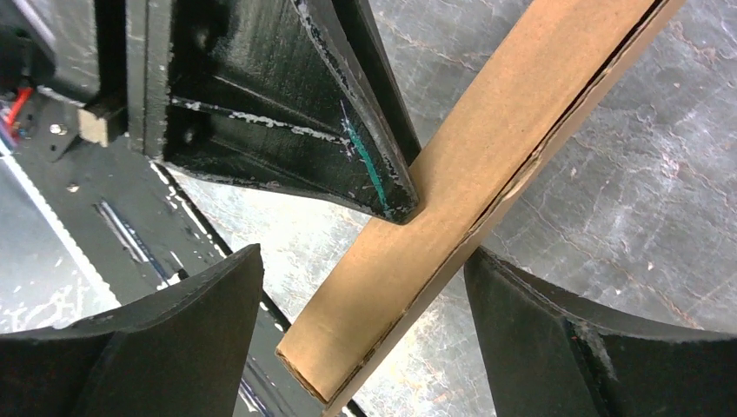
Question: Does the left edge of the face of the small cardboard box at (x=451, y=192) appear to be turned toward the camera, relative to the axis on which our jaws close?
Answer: No.

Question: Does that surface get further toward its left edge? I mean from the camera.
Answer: Yes.

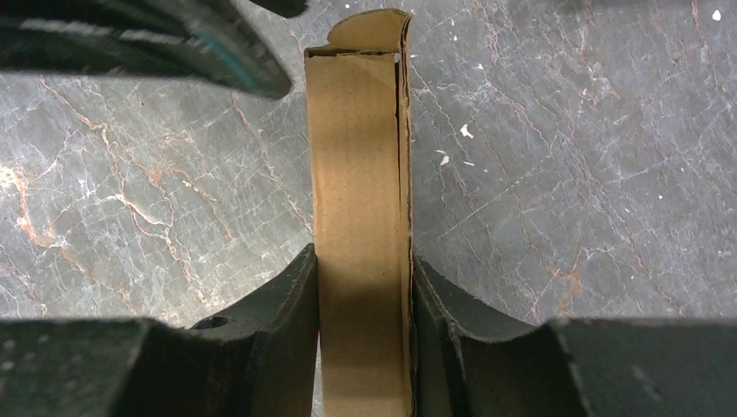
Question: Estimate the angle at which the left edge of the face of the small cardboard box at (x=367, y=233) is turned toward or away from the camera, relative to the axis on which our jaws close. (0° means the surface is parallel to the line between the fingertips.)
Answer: Away by 6 degrees.

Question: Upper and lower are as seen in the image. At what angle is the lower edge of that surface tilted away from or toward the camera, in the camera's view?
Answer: Away by 7 degrees.

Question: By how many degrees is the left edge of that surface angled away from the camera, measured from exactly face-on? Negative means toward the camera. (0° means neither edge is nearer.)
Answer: 6

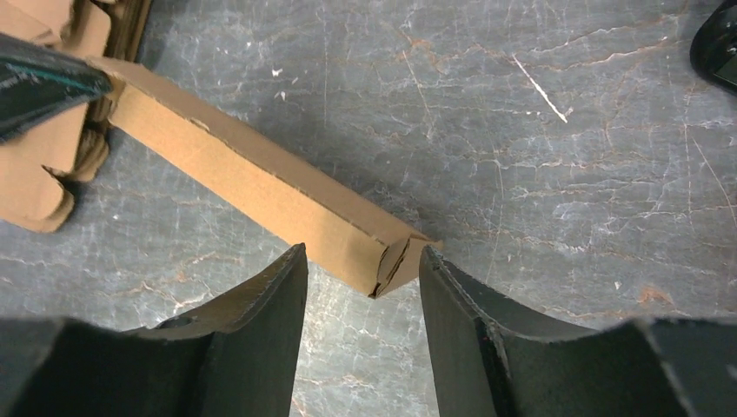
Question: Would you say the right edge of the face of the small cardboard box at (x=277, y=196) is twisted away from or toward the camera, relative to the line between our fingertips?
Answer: Toward.

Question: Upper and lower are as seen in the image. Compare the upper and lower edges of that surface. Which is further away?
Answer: Lower.

